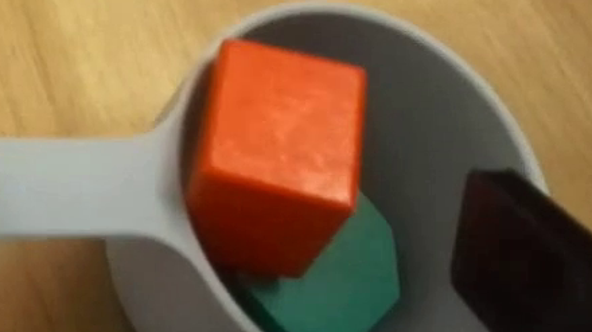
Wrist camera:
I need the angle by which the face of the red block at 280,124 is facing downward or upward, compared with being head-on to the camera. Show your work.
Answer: Normal (right, down, forward): (0.31, -0.48, -0.82)
Result: 32 deg up
